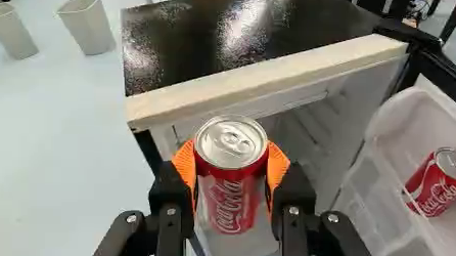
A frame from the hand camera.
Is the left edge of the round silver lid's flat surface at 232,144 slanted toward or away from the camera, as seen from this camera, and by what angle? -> 2° away from the camera.
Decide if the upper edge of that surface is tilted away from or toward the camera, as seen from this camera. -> Away from the camera.
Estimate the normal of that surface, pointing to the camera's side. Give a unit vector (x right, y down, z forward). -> x=-0.04, y=-0.67, z=-0.74
